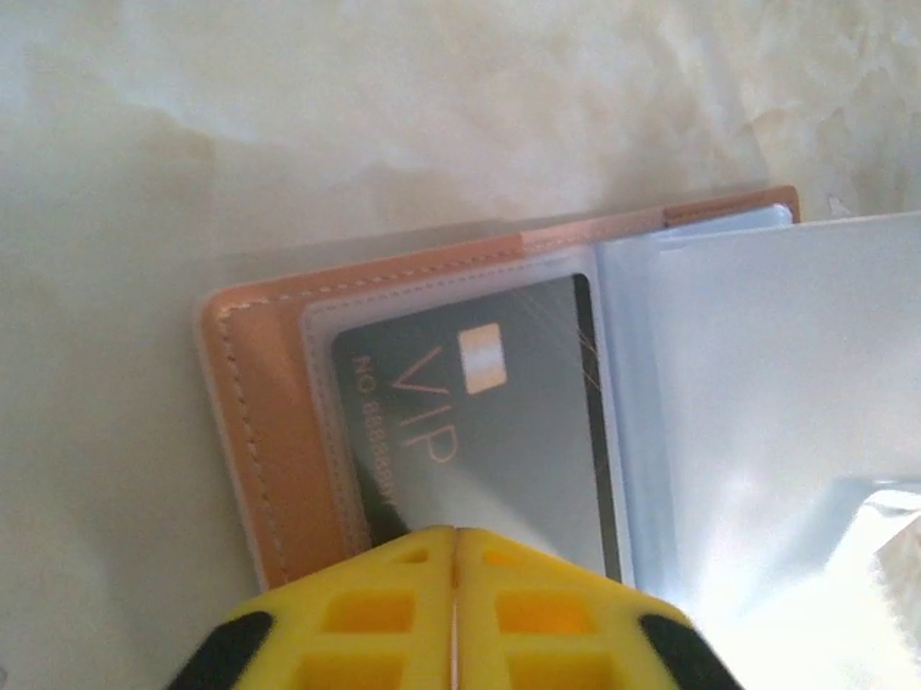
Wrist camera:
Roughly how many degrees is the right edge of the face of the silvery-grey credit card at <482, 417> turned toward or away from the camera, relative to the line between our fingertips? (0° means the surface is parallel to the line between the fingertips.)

35 degrees away

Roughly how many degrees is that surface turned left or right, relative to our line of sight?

38 degrees right

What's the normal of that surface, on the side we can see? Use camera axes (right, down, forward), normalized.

x=0.58, y=0.05, z=-0.81

